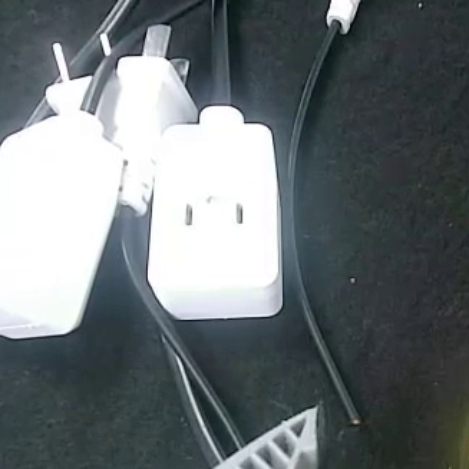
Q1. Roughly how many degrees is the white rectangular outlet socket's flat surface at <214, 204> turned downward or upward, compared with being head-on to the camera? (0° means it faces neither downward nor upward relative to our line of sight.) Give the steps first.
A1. Normal (right, down, forward): (-0.14, -0.52, -0.84)
Result: 34° up.

